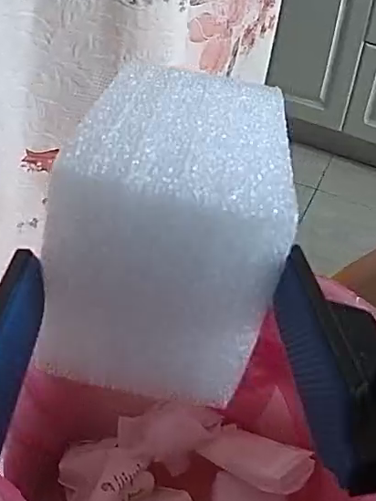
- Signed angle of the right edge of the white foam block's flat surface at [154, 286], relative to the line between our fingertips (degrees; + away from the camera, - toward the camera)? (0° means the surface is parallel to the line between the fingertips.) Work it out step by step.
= Normal (right, down, forward): x=-0.05, y=0.53, z=-0.85
Line between the fingertips: x=1.00, y=0.00, z=0.07
Result: -6
